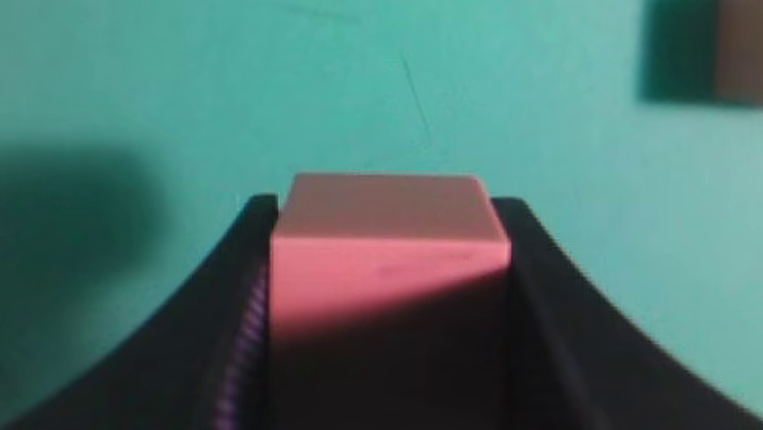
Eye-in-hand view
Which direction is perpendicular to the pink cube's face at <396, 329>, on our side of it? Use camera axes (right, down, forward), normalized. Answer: (0.01, 0.40, -0.92)
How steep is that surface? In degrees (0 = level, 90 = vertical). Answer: 11 deg
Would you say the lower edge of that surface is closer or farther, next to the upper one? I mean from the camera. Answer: farther
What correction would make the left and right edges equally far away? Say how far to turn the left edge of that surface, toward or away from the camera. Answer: turn it away from the camera by 2 deg
